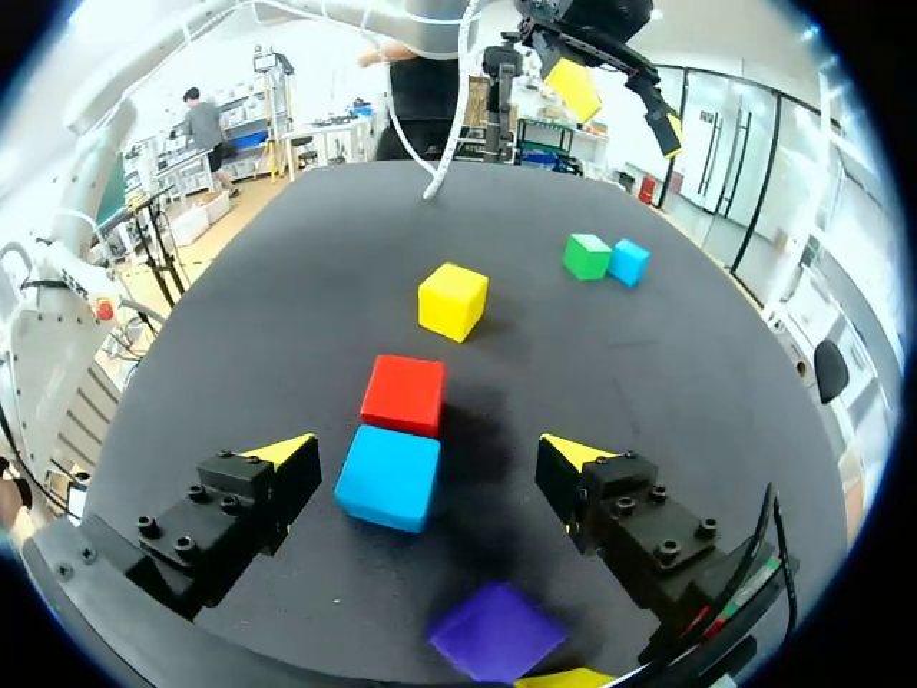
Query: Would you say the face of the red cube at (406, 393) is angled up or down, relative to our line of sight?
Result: up
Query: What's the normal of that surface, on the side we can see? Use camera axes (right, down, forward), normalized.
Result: x=0.09, y=-0.67, z=-0.73
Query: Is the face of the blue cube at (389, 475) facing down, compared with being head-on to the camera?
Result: no
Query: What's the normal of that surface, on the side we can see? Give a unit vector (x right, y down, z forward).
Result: x=0.07, y=-0.70, z=-0.71
